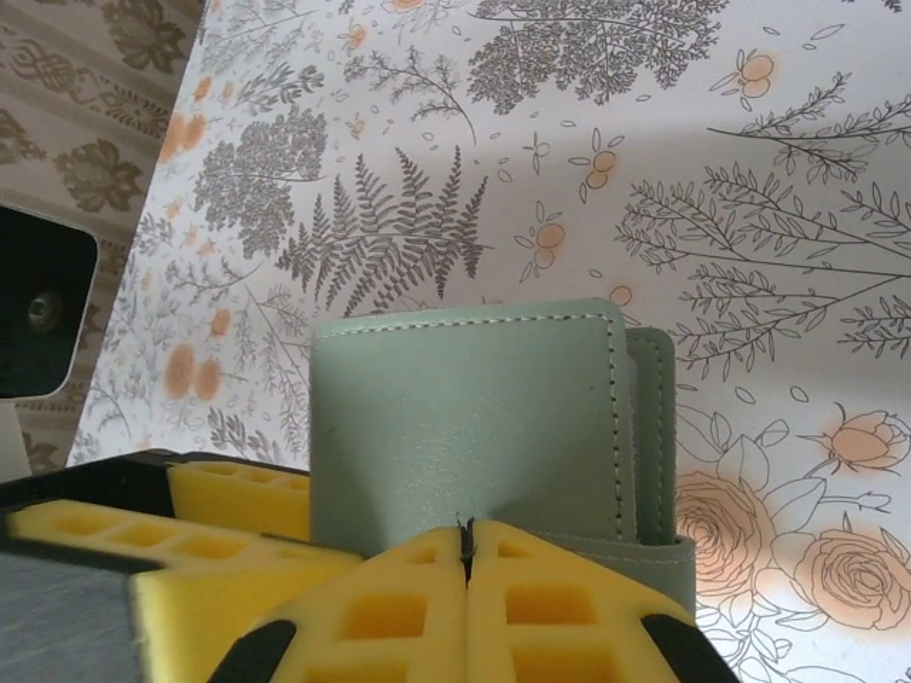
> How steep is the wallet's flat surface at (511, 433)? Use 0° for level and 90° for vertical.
24°
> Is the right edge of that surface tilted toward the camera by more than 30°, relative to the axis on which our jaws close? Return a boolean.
False
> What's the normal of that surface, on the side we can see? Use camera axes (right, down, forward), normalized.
(-0.23, -0.08, -0.97)
